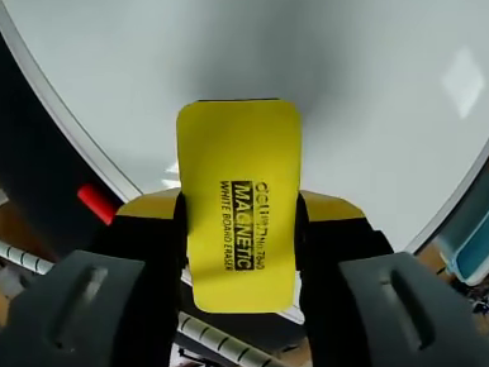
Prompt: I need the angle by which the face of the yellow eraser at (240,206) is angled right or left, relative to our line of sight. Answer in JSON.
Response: {"direction": "left", "degrees": 2}

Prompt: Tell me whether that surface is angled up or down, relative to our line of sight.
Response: Down

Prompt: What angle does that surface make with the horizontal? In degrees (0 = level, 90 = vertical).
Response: 4°

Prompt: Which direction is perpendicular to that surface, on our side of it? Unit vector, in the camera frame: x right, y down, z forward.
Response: x=-0.02, y=0.33, z=-0.94

